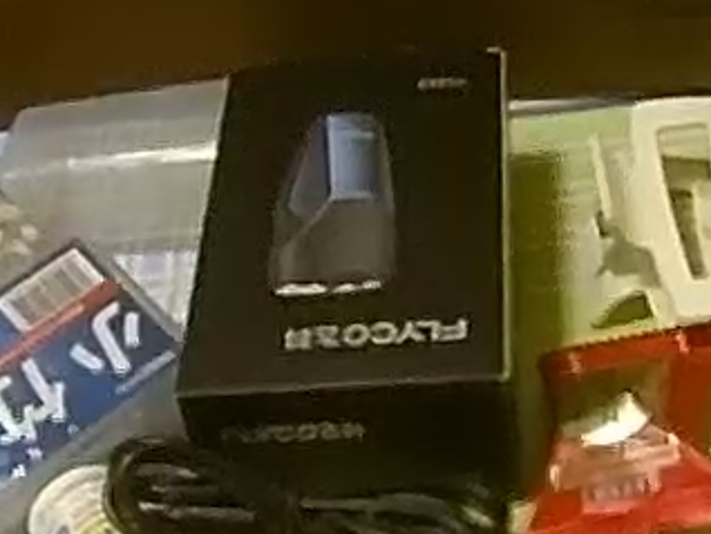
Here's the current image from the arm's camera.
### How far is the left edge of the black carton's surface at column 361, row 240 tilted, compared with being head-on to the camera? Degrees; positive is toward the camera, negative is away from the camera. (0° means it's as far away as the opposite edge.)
-13

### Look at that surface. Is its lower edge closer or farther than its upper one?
Closer

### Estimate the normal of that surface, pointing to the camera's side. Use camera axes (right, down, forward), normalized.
[-0.16, -0.71, -0.69]

